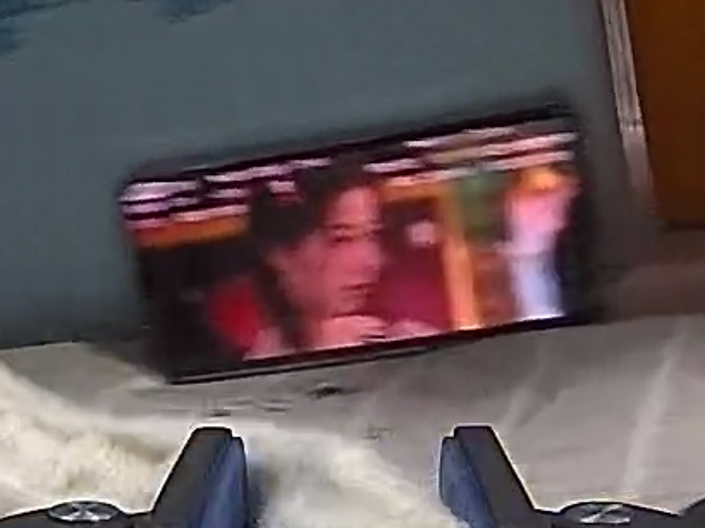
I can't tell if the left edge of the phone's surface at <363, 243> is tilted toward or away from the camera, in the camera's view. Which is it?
away from the camera
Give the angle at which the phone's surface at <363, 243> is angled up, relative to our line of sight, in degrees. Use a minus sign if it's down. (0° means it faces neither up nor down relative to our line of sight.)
-6
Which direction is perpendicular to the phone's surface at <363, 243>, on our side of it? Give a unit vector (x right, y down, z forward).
(-0.17, 0.12, -0.98)
